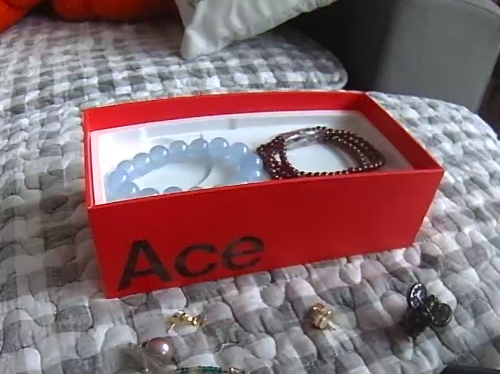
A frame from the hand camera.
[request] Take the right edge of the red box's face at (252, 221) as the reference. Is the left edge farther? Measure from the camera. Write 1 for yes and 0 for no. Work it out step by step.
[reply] Normal (right, down, forward): [0.30, 0.59, -0.75]
Result: 0
